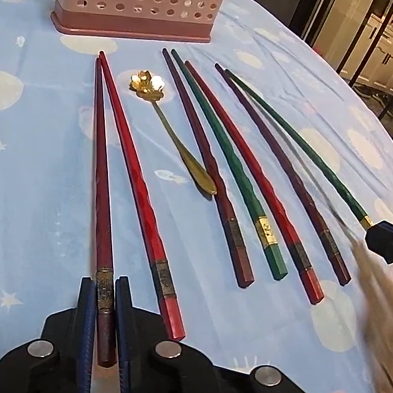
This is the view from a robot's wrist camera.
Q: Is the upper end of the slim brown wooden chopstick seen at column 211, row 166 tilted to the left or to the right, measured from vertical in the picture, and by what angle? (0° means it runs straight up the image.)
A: 19 deg to the left
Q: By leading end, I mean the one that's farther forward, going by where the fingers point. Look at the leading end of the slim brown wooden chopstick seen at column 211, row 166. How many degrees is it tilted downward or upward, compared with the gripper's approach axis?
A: 39 deg upward
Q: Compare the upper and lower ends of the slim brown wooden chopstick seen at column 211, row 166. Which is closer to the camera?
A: the lower end
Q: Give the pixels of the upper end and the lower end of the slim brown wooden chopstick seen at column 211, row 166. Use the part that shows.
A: column 163, row 48 and column 247, row 287
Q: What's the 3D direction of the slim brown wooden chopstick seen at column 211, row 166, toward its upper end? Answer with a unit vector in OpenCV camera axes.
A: x=-0.23, y=-0.80, z=0.55
